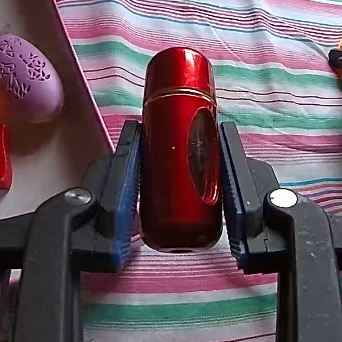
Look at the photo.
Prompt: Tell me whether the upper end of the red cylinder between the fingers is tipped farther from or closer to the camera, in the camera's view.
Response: farther from the camera

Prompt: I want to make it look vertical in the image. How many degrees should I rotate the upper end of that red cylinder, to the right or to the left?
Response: turn it to the left by 1°

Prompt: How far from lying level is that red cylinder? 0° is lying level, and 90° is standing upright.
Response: 8°

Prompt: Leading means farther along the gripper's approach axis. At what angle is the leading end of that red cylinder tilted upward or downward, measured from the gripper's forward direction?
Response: upward by 37°

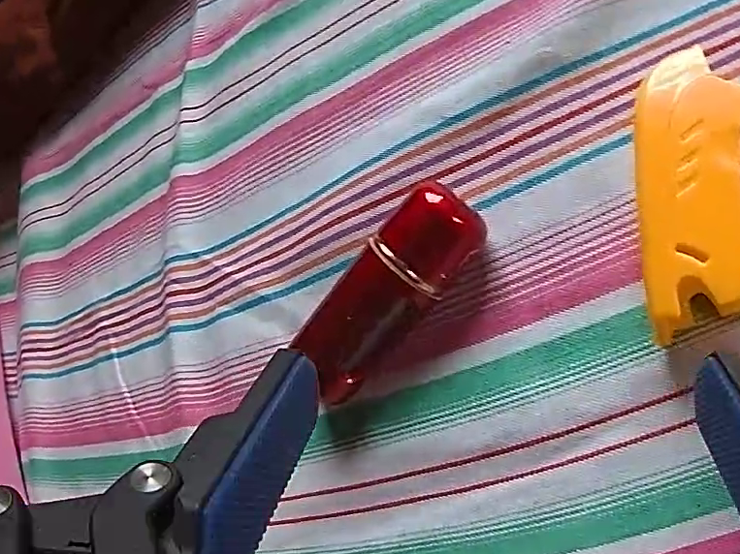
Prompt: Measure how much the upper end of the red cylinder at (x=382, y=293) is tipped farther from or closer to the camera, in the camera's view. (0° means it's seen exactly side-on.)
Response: closer to the camera by 16°

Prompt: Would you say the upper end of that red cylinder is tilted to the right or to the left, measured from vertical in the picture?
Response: to the right

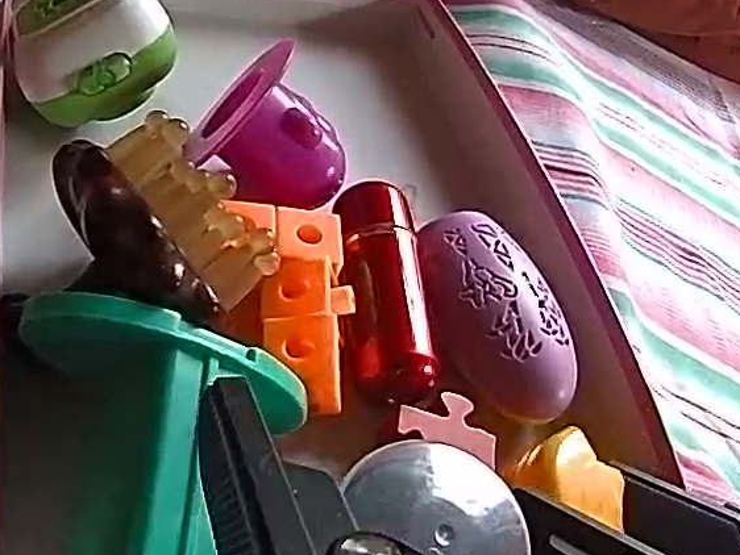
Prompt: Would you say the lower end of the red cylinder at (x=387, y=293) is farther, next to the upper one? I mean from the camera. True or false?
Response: false

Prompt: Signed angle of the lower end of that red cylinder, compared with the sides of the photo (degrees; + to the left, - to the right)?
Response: -5

